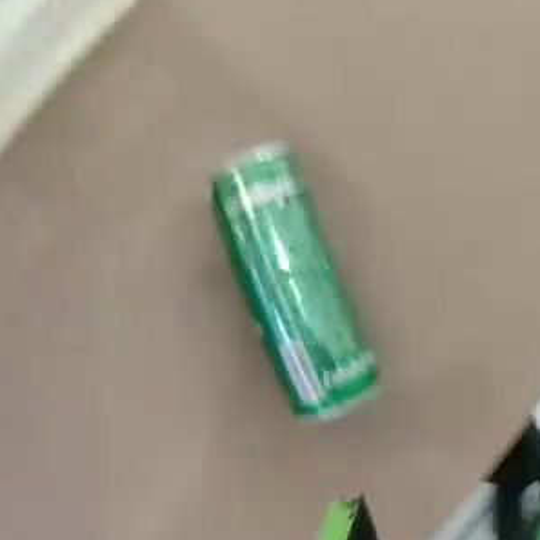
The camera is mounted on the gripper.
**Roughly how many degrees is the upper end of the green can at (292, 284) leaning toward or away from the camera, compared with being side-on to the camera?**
4° toward

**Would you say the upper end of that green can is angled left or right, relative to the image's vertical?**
Left

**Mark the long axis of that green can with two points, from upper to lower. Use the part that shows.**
(246, 150) and (343, 415)

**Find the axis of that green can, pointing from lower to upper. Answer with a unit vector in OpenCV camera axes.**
[-0.35, -0.94, -0.03]

